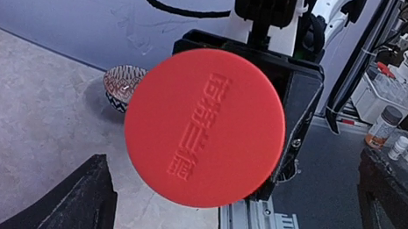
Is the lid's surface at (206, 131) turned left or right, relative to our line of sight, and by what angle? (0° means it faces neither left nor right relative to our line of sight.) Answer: 10° left.
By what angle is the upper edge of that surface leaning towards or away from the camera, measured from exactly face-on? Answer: 3° away.
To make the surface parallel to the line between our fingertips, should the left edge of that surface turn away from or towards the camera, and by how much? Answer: Turn it 5° towards the camera.
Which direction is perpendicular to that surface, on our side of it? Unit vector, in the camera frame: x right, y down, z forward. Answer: [-0.18, -0.10, -0.98]
